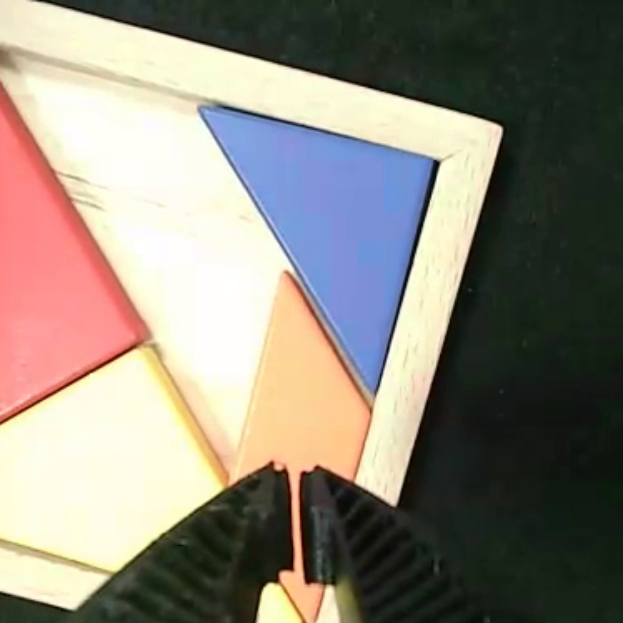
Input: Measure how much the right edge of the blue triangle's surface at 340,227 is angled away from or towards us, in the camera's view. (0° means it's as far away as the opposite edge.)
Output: 3 degrees towards us.
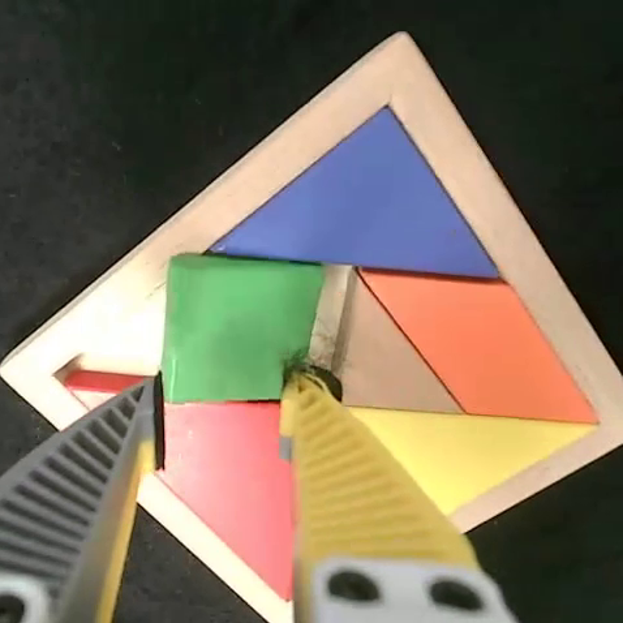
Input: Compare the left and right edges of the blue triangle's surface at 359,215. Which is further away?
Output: The right edge.
